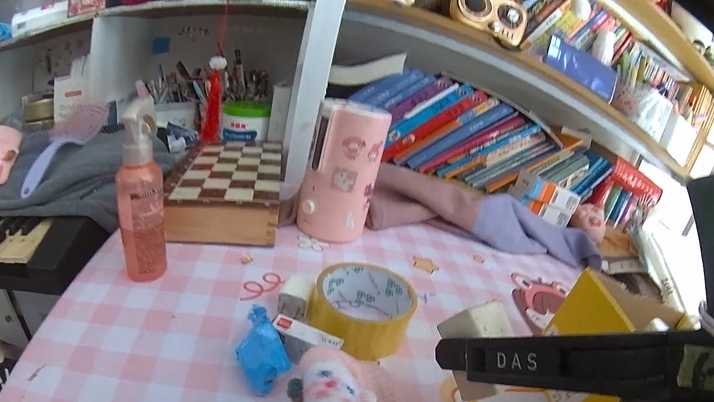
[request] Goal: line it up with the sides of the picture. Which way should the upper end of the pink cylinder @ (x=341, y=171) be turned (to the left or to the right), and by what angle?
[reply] Turn it 14 degrees left.
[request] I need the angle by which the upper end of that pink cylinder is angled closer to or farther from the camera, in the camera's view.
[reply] 18 degrees closer.
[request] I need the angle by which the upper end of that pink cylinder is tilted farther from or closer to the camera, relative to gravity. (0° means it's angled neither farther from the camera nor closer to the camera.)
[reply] 0 degrees.
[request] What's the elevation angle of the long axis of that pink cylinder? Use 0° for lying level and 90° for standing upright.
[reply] 89 degrees.
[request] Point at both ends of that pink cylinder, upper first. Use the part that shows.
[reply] (x=359, y=103) and (x=324, y=240)
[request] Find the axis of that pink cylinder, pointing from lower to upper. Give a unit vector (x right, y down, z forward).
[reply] [0.25, -0.90, -0.36]
